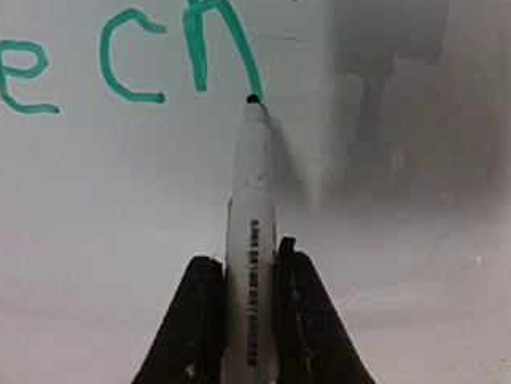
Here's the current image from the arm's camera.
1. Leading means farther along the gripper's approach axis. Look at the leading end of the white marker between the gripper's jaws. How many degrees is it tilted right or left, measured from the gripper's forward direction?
1° right
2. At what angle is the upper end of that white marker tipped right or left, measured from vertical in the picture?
1° right
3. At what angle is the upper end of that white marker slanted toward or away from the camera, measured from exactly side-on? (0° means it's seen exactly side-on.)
51° away from the camera
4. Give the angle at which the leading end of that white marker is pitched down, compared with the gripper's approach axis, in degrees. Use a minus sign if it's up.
8
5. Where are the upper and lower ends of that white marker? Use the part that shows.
column 254, row 96 and column 248, row 383
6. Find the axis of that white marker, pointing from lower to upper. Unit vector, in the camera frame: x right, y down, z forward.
x=0.01, y=-0.61, z=0.79
